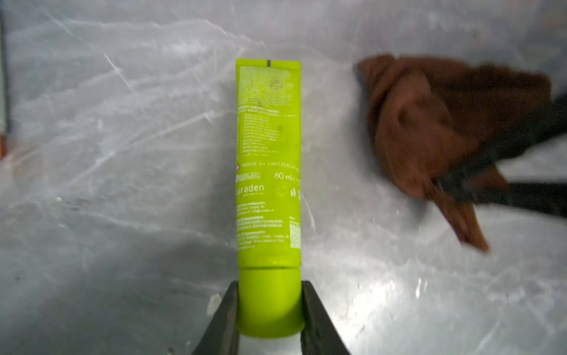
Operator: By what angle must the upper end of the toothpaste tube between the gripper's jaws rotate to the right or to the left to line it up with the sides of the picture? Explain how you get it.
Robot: Ends: upper (265, 58); lower (271, 338)
Result: Turn it to the right by 1°.
